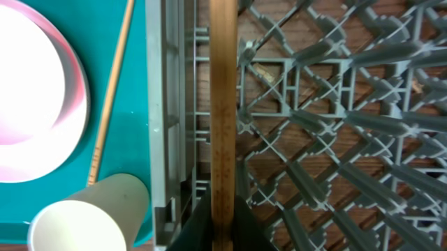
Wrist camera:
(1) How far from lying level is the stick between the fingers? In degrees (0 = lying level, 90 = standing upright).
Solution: 7 degrees.
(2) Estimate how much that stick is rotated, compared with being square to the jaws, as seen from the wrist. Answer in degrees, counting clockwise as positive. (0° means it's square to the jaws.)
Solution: -1
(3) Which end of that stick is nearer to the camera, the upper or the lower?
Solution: The upper end.
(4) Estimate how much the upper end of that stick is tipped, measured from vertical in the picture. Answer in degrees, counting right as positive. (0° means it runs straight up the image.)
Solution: 0
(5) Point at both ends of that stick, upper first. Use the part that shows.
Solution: (223, 0) and (223, 250)
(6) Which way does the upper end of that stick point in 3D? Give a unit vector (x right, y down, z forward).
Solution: [0.00, -0.96, -0.29]
